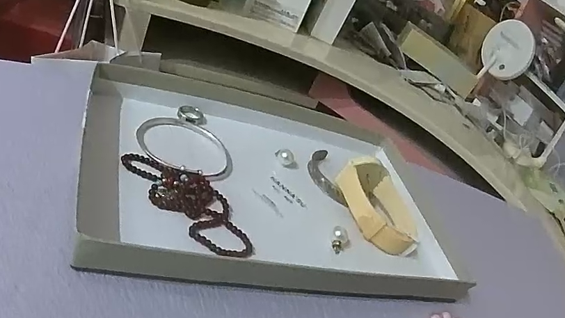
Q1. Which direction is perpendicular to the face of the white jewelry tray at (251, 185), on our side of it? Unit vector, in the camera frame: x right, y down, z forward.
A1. [0.43, -0.76, -0.49]

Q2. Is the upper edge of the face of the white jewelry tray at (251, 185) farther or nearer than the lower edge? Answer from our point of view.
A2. Farther.

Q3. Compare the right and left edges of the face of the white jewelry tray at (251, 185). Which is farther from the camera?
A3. Right.

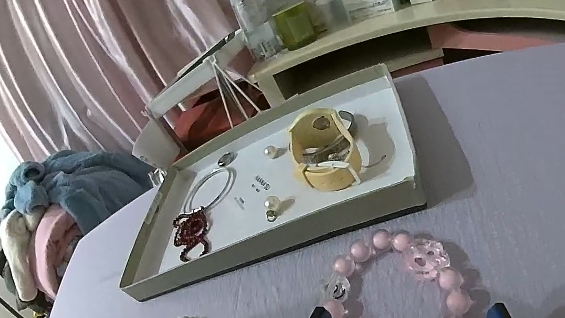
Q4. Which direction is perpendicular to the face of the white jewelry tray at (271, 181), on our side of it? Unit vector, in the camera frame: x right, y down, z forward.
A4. [-0.51, -0.72, -0.47]

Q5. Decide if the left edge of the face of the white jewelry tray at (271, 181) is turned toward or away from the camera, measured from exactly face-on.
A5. Away.

